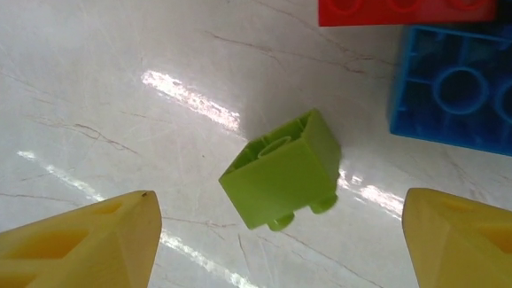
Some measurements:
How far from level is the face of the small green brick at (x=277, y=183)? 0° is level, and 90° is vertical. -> 2°
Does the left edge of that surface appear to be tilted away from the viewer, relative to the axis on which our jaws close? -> Yes
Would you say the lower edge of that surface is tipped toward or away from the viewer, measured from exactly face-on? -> Away
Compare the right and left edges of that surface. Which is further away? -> Left
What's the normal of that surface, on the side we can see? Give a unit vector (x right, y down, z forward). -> x=-0.25, y=0.37, z=-0.89
